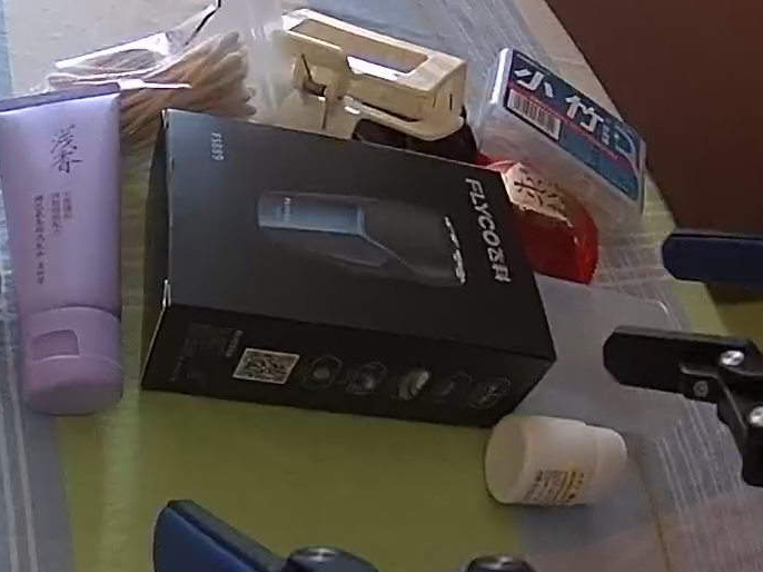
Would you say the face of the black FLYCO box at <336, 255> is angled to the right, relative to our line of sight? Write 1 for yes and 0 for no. 1
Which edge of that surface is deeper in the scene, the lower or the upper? upper
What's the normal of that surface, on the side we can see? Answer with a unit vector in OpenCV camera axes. (0.40, -0.58, -0.71)
